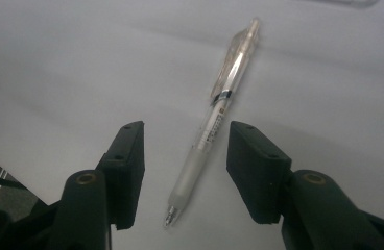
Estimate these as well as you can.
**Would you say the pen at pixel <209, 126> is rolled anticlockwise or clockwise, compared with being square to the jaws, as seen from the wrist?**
clockwise

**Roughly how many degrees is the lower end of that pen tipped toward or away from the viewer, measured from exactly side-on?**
12 degrees toward

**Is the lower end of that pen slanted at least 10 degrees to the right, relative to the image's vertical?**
no

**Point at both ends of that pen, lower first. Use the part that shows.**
<167, 228> and <254, 17>

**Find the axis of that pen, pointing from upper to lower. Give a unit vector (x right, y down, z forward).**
x=-0.38, y=0.91, z=-0.15

